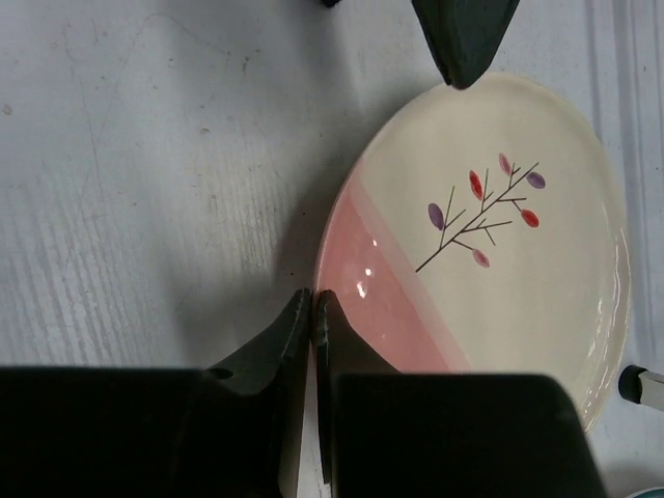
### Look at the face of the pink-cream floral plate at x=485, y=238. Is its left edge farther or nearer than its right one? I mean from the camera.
nearer

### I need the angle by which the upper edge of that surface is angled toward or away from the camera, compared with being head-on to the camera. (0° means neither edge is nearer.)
toward the camera by 1°

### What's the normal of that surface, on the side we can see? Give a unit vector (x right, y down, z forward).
[0.39, 0.04, -0.92]

